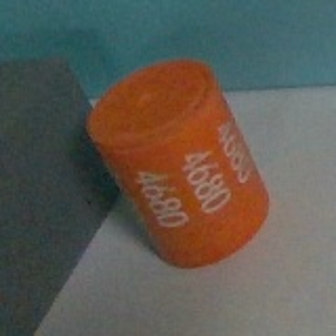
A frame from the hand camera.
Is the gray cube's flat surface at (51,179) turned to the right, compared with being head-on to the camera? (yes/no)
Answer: Yes
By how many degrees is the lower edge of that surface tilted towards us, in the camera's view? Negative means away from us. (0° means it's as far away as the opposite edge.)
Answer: -6
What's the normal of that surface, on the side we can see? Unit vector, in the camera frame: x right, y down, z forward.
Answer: (0.88, 0.05, -0.47)
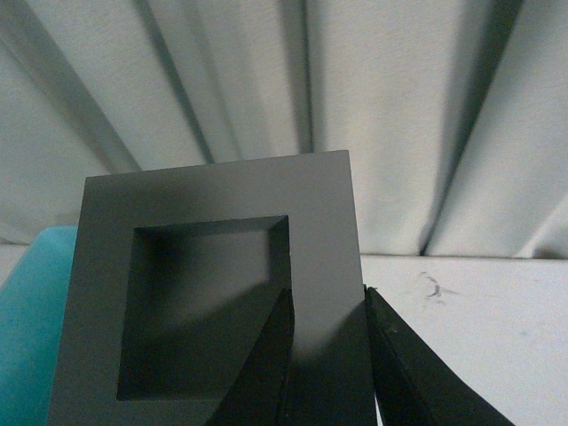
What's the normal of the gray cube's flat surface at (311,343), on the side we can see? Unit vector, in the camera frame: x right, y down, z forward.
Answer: (-0.13, -0.33, -0.94)
